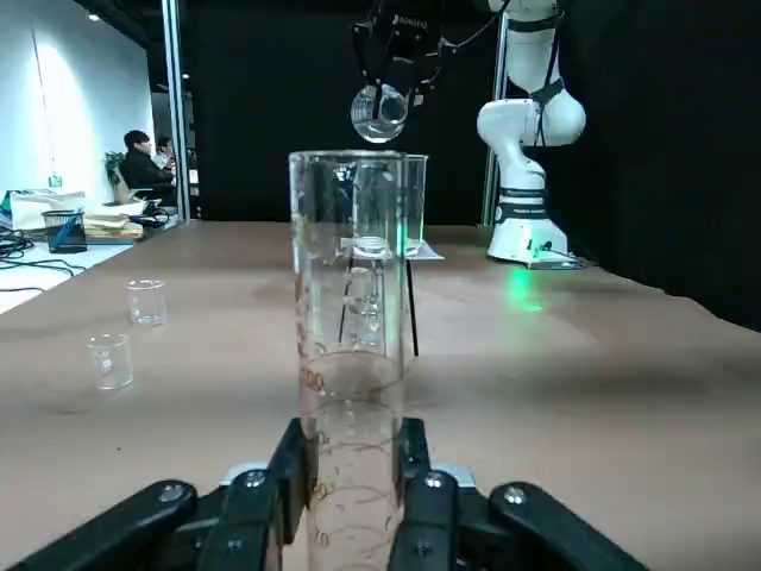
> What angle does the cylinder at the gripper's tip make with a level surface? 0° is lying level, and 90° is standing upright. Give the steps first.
Ends: lower (357, 570); upper (346, 151)
Axis, upper to lower (right, down, forward): (0.01, 0.97, 0.22)
Up: (0.03, -0.96, -0.26)
Result: 87 degrees
